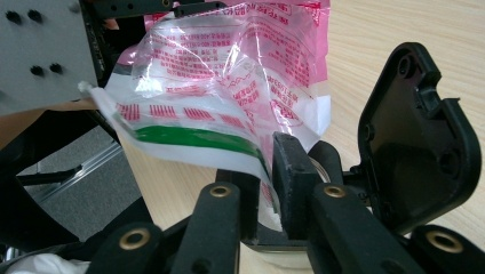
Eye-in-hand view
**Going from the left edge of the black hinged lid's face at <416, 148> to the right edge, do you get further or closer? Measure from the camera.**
Closer

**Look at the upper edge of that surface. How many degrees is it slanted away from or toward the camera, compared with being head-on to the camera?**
Away by 1°

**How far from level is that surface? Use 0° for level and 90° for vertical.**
79°

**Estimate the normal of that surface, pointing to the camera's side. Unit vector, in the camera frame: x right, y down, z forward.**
(-0.99, -0.02, 0.13)

